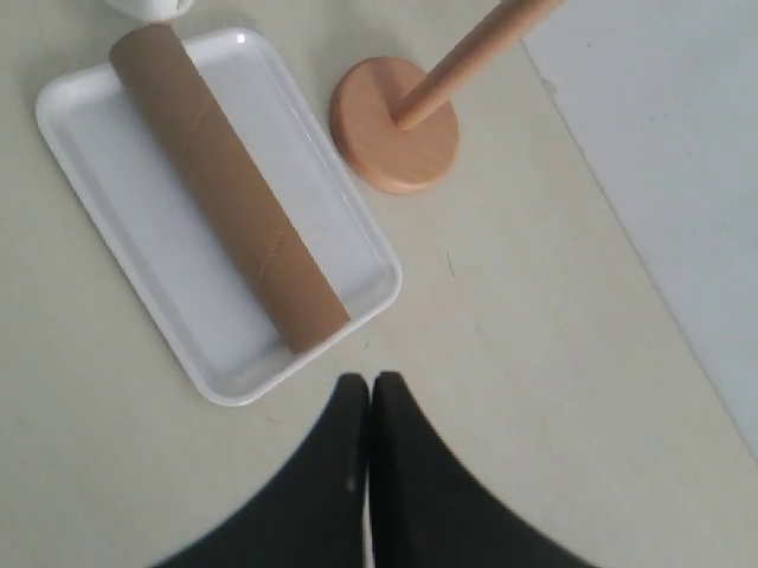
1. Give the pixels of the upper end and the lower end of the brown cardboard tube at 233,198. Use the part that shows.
130,33 and 322,341
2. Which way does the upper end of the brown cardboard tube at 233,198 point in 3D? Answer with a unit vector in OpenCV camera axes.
[-0.52, -0.85, -0.08]
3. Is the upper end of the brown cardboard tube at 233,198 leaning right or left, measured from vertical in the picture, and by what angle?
left by 32°
